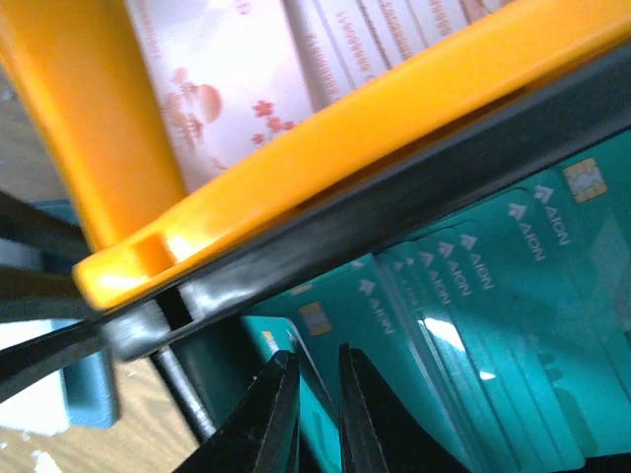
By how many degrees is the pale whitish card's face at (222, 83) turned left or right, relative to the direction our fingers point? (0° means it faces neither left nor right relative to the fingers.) left by 16 deg
